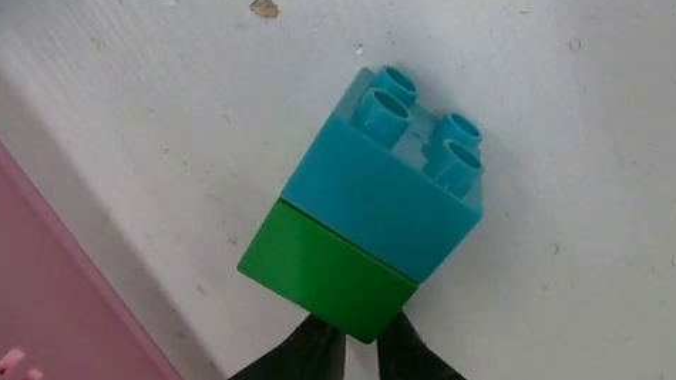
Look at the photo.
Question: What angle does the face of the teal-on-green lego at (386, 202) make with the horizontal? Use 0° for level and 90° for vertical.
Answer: 7 degrees

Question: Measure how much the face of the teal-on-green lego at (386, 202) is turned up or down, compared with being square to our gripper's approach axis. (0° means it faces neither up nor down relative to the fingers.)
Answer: up by 25 degrees

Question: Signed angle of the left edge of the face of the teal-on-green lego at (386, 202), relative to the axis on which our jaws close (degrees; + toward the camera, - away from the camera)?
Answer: -5

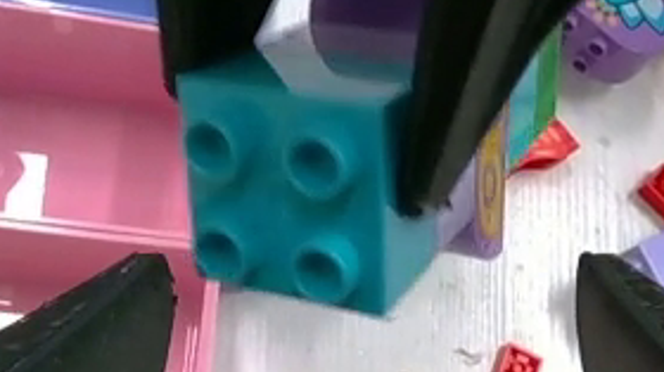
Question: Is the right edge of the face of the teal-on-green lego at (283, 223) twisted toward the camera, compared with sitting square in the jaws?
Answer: yep

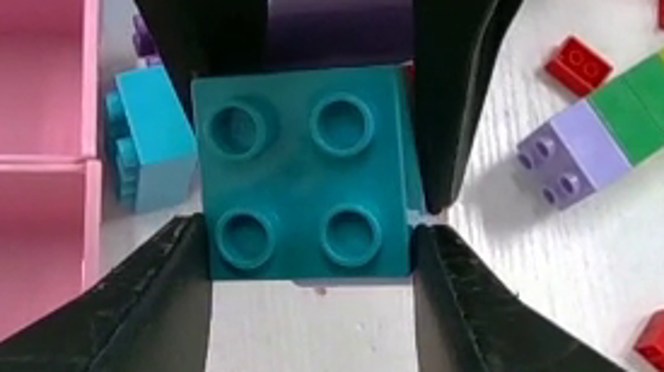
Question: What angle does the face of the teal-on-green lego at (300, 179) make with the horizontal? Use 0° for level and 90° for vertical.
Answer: 37 degrees

